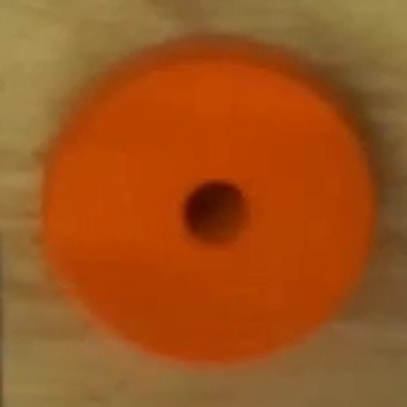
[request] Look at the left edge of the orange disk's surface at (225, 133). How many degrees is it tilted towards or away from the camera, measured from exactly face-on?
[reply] Towards by 4 degrees.
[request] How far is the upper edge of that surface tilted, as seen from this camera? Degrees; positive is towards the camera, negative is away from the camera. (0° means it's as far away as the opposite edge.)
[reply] 18
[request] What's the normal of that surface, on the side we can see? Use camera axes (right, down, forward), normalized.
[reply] (0.06, 0.34, -0.94)
